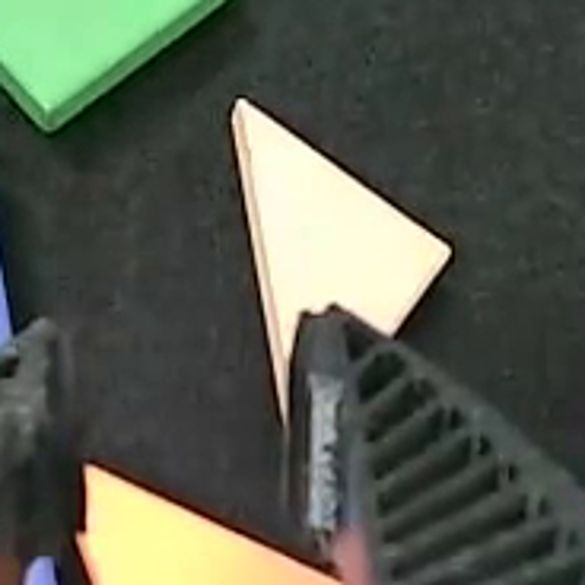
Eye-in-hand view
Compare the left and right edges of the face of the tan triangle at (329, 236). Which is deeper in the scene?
the right edge
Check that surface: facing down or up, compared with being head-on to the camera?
up
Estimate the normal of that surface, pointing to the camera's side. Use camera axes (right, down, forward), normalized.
(0.15, -0.26, -0.95)
